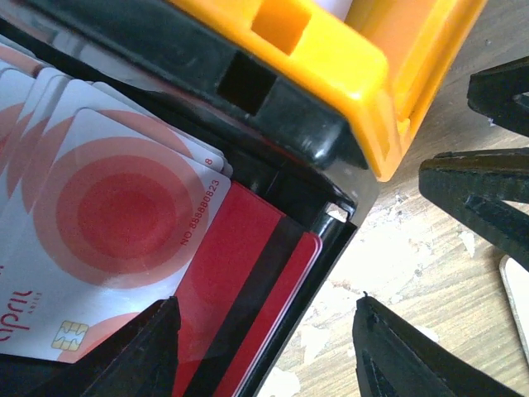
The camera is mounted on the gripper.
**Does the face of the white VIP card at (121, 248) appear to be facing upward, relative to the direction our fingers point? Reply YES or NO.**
YES

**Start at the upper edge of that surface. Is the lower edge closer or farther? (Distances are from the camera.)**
farther

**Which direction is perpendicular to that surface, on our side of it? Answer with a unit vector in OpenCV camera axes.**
[0.33, 0.26, -0.91]

